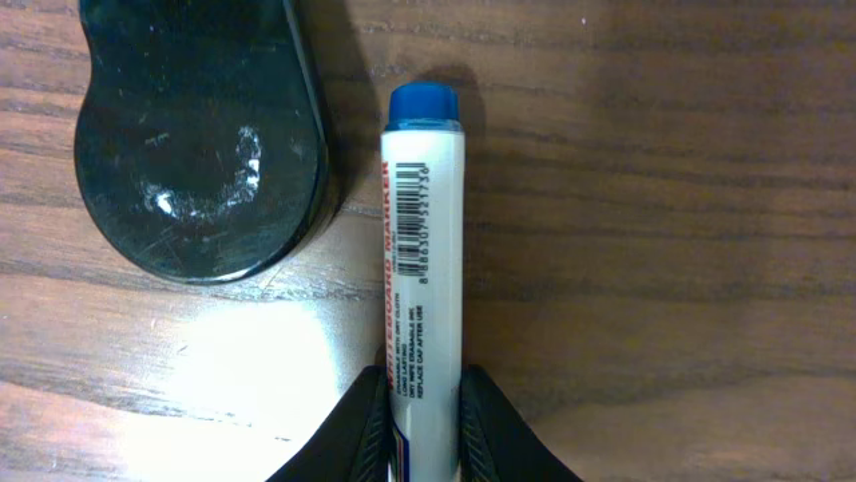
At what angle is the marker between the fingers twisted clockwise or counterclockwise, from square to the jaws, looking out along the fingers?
1° clockwise.
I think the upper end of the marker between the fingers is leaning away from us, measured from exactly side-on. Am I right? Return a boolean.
False
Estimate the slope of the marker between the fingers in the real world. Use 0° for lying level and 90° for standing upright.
0°.
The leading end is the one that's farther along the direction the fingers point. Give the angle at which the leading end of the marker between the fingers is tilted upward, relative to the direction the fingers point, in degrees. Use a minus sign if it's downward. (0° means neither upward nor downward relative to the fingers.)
74
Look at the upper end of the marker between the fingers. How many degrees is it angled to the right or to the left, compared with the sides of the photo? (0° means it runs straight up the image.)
1° to the right.
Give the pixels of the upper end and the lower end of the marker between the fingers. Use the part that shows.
column 425, row 83 and column 420, row 481
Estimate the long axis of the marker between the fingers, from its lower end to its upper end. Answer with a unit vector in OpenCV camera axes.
[0.02, -0.99, -0.15]
